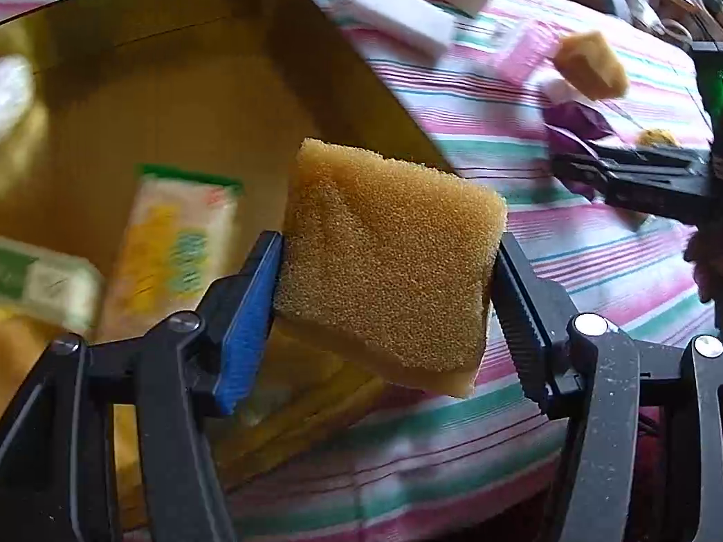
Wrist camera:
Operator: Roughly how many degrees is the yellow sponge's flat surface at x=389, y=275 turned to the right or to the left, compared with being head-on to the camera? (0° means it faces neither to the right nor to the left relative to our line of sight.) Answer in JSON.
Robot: {"direction": "left", "degrees": 3}
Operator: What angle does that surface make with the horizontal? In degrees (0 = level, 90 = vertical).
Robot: 27 degrees.
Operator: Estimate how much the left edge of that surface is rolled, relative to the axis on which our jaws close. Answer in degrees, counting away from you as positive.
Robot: 4
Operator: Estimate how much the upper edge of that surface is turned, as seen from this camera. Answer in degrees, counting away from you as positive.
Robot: 6
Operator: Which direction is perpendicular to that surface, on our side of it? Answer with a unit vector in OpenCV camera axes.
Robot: [-0.11, -0.11, -0.99]
